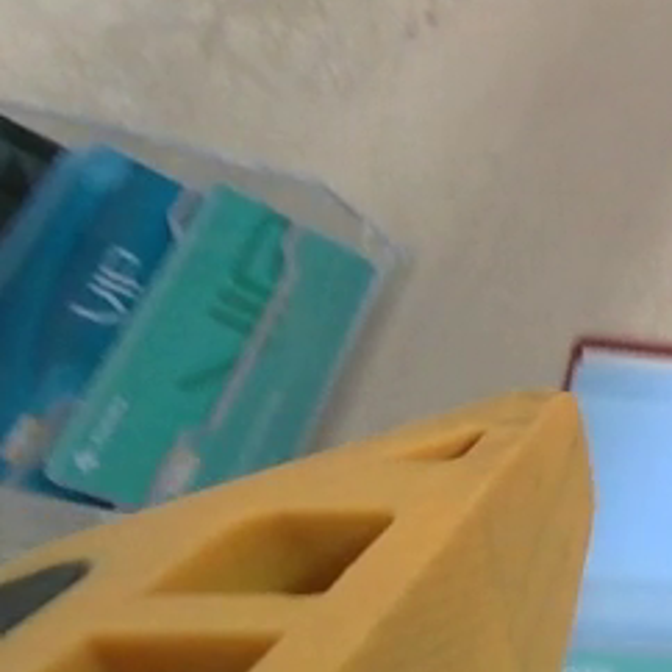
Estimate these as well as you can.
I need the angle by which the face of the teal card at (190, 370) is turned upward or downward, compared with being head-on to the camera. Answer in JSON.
{"direction": "up", "degrees": 9}
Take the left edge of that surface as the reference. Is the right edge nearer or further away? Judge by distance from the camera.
further away
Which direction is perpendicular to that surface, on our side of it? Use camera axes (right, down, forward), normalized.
x=0.36, y=-0.18, z=-0.91
